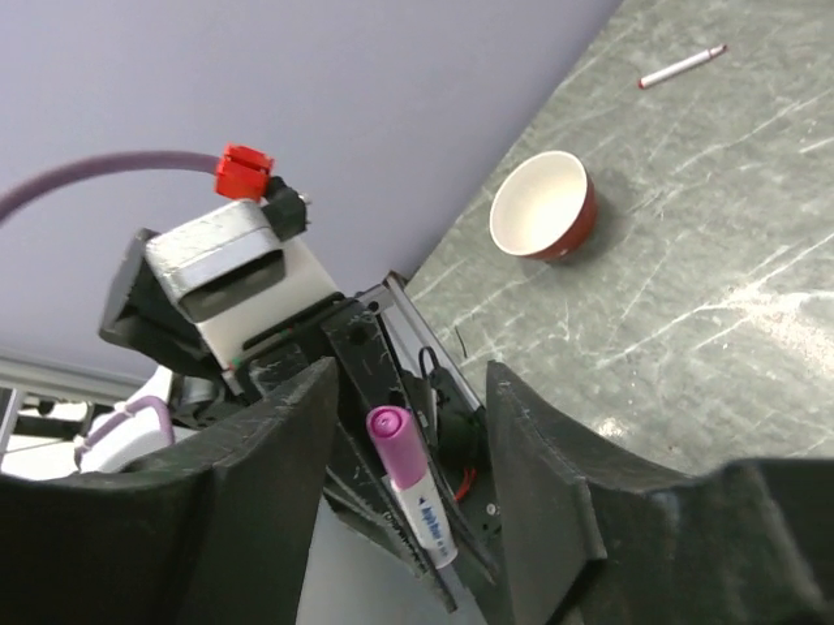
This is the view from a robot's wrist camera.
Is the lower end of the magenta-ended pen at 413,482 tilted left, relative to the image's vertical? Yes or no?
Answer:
No
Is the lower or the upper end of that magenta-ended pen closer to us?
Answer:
The upper end
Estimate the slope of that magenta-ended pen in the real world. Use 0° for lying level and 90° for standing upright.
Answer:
52°
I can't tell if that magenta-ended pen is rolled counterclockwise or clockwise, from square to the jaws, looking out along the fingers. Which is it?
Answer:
Counterclockwise
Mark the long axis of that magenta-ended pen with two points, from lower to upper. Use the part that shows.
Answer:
446,565 and 382,405
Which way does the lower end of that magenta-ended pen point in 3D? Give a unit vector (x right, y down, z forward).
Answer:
[0.17, 0.68, 0.72]
